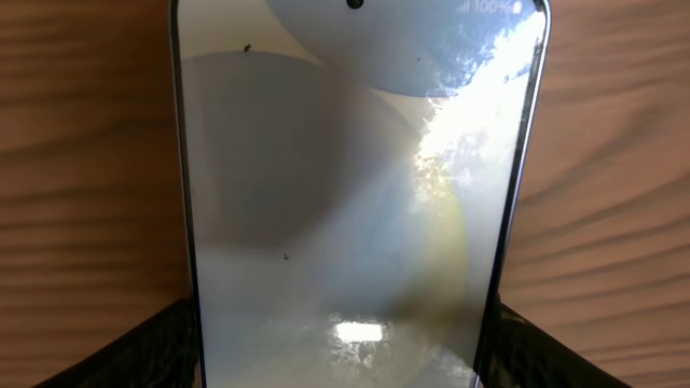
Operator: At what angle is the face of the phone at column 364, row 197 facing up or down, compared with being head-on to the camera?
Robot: 18° down.
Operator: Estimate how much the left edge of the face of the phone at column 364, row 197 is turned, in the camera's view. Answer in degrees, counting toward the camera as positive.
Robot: 3
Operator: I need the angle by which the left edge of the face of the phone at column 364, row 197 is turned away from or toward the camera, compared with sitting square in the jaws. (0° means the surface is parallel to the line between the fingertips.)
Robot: 0°.
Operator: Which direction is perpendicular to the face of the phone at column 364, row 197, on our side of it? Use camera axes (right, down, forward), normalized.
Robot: x=0.00, y=0.30, z=-0.95
